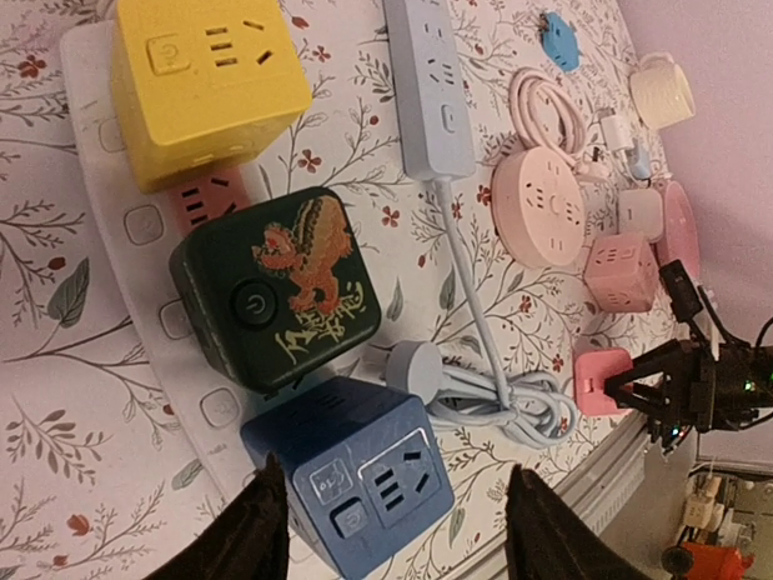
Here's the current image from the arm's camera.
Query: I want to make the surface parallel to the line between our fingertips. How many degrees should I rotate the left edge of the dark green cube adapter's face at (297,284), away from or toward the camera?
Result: Turn it away from the camera by 36°
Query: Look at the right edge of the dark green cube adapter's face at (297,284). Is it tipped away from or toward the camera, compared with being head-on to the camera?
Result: Away
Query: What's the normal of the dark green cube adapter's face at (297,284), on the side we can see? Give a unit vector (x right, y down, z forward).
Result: x=0.56, y=-0.03, z=-0.83
